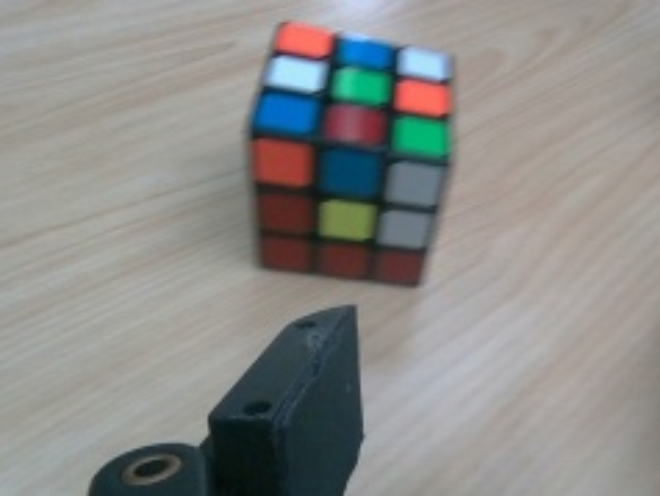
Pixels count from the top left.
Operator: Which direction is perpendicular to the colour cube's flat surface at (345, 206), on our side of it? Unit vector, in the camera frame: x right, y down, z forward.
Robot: (-0.11, 0.72, -0.69)
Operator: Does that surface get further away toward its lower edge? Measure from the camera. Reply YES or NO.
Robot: YES
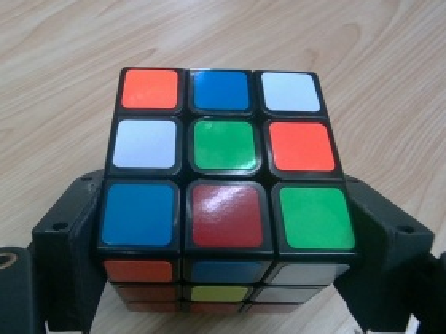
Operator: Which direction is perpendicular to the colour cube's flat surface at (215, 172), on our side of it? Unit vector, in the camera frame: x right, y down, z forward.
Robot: (0.12, -0.49, -0.86)
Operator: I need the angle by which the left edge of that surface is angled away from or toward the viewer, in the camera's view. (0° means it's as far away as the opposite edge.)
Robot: 7 degrees toward the viewer.
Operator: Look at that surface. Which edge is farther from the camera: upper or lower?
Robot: The upper edge.
